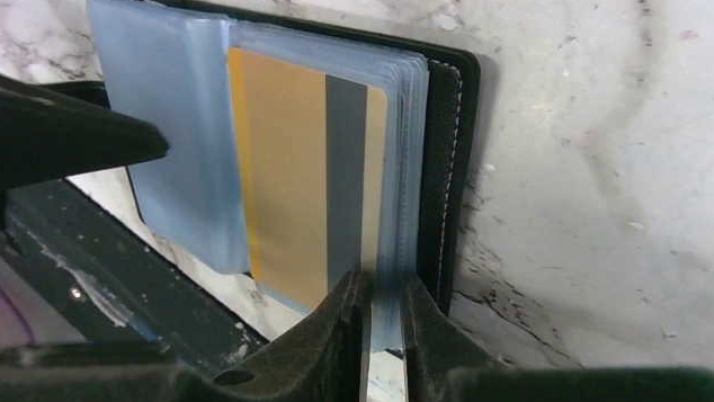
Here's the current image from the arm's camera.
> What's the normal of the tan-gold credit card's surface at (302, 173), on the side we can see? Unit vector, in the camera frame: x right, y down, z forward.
x=-0.63, y=0.37, z=-0.68
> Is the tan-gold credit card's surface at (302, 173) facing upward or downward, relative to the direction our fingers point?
Up.
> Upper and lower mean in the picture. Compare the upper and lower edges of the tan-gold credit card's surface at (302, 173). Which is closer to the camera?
The upper edge.
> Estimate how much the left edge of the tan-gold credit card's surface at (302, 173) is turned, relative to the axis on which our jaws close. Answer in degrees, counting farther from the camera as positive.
35
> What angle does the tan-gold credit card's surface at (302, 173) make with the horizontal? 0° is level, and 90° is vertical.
5°.
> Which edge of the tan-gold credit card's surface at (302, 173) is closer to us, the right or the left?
The right edge.
